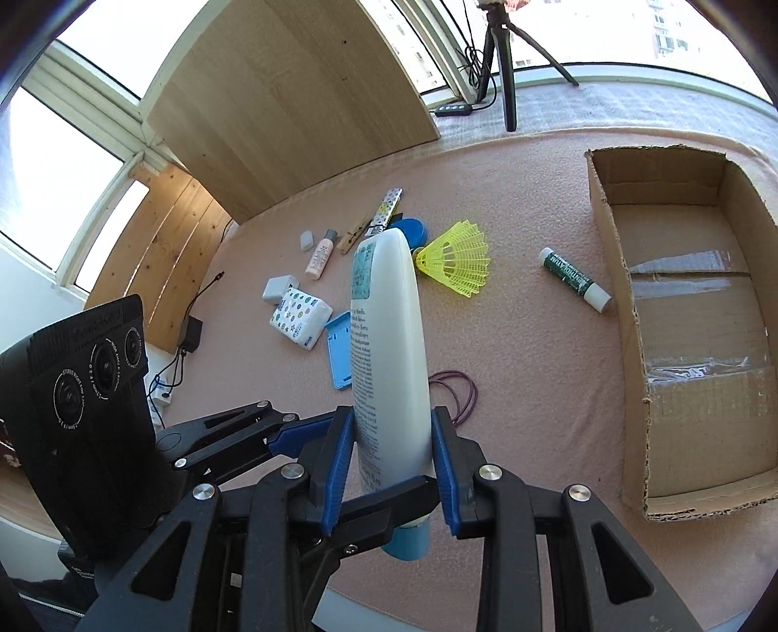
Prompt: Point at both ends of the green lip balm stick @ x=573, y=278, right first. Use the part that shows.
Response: x=606, y=306 and x=540, y=252

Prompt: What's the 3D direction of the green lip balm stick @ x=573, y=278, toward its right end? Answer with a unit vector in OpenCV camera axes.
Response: x=0.47, y=0.61, z=-0.64

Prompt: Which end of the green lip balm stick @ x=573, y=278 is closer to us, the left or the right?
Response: right

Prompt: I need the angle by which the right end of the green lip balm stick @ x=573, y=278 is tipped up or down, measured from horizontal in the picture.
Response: 39° down

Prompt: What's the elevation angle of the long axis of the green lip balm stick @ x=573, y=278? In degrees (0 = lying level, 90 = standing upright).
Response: 1°

